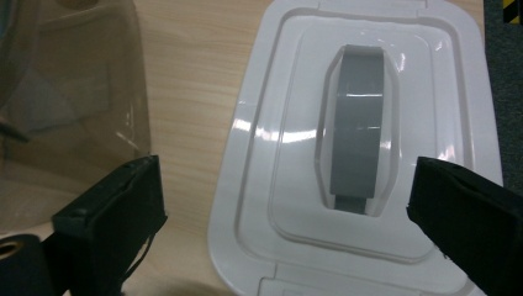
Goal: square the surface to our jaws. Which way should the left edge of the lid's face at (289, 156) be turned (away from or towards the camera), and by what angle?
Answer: turn it towards the camera by 4 degrees
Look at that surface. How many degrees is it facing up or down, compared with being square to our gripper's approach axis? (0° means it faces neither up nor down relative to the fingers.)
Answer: up by 40 degrees
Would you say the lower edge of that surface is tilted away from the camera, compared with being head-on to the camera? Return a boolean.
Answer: false
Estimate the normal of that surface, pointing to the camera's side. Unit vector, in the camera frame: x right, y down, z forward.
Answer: (-0.06, -0.39, -0.92)
